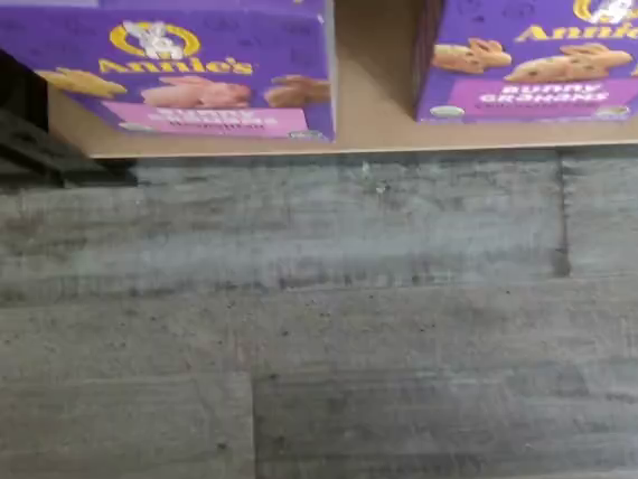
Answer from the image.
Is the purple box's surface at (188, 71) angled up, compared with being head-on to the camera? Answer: No
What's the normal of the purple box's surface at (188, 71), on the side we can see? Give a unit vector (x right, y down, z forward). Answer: x=-0.01, y=1.00, z=-0.10
